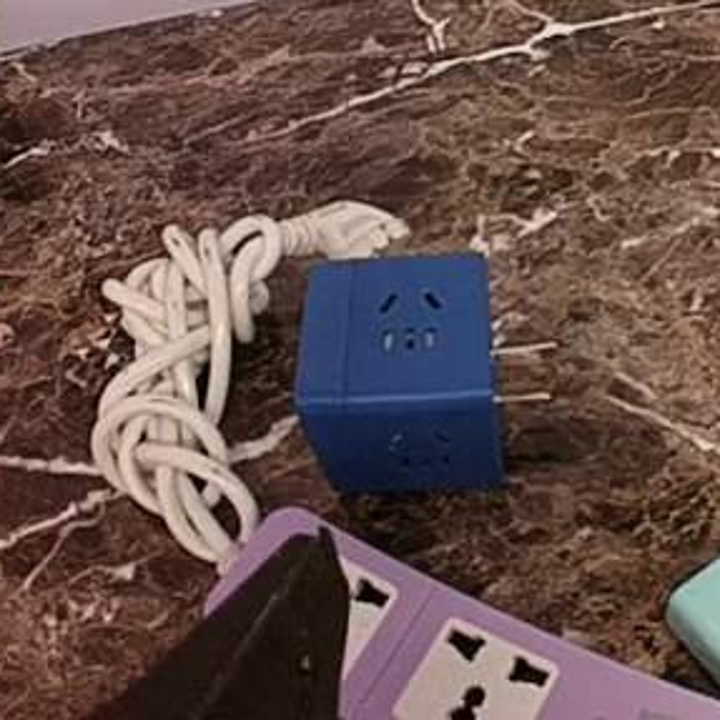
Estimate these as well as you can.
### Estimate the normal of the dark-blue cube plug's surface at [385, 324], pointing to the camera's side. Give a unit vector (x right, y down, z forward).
x=-0.20, y=-0.58, z=-0.79

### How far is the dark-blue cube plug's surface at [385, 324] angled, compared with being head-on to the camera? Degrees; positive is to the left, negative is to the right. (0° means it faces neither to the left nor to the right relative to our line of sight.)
13

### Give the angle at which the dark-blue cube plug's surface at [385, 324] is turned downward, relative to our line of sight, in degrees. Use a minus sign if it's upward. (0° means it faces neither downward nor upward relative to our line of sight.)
-38

